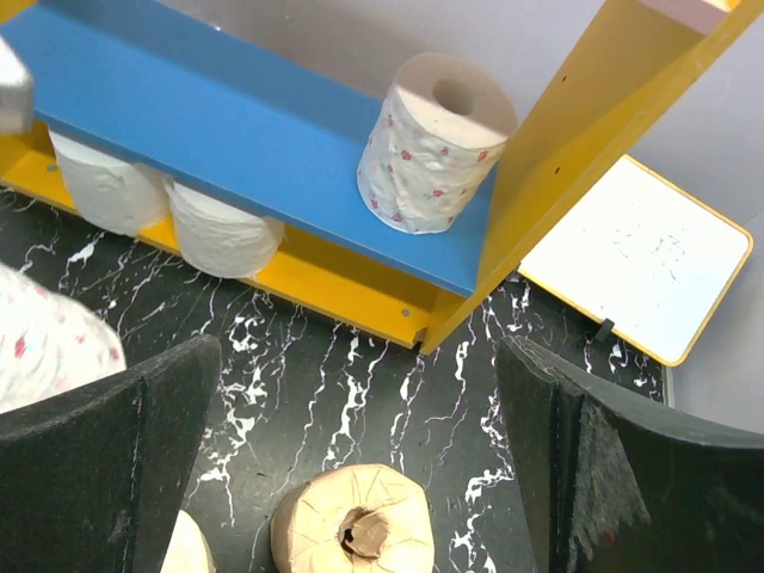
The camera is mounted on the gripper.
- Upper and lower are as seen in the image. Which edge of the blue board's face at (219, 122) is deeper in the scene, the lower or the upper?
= upper
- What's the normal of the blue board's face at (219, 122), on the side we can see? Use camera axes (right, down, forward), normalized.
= [0.29, -0.48, -0.83]
